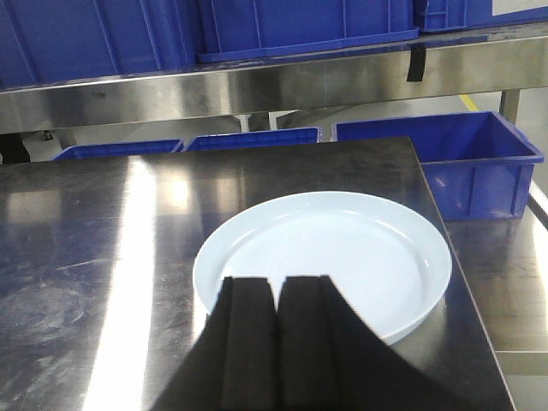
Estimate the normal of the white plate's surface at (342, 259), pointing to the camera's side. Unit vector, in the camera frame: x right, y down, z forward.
[-0.11, -0.85, -0.51]
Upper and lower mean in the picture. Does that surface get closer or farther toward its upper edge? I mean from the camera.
Farther
